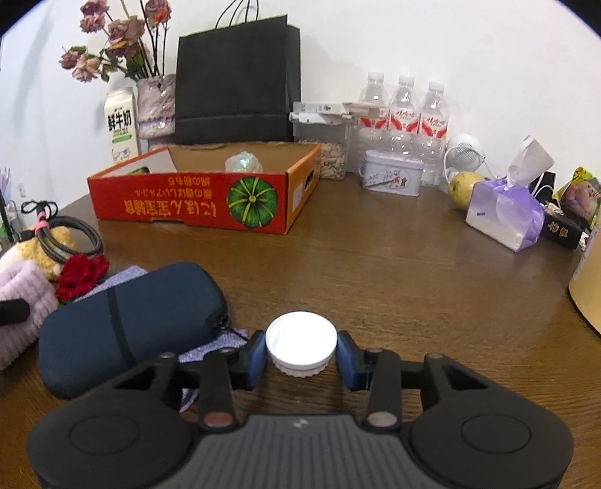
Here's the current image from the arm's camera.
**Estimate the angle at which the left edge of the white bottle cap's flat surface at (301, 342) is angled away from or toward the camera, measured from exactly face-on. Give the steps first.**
Normal (right, down, forward): [0.01, -0.88, -0.48]
Result: 1° toward

